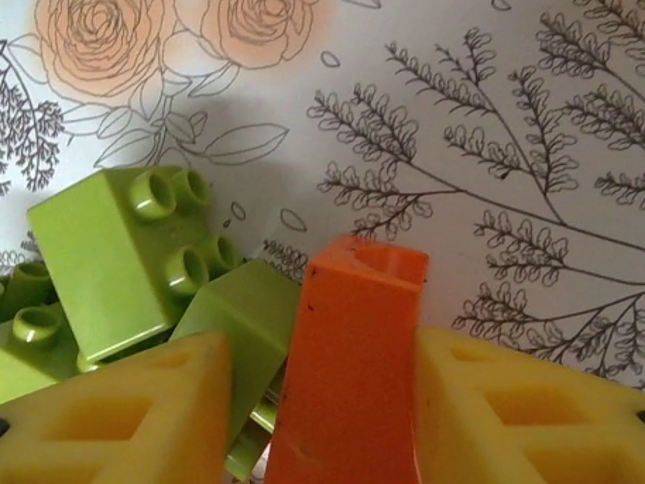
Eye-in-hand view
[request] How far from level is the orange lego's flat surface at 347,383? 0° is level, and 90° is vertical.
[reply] 4°
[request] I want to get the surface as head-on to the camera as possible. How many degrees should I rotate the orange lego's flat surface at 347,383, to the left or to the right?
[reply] Turn it to the right by 8°
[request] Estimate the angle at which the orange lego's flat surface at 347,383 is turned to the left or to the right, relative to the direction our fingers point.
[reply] To the left by 12°
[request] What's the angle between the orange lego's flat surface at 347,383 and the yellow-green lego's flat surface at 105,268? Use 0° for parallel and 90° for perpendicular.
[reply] 4°
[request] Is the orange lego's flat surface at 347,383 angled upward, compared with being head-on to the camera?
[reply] Nope
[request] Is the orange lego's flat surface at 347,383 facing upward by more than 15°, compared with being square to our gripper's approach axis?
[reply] Yep
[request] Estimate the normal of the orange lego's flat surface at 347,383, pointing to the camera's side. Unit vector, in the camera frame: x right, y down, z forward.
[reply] x=-0.17, y=0.12, z=-0.98
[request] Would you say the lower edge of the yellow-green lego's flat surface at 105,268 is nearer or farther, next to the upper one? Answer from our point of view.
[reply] Farther
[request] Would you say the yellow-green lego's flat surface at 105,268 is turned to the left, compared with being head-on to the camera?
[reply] Yep
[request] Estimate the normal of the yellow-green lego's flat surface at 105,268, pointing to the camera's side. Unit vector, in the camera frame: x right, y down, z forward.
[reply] x=-0.23, y=0.15, z=-0.96
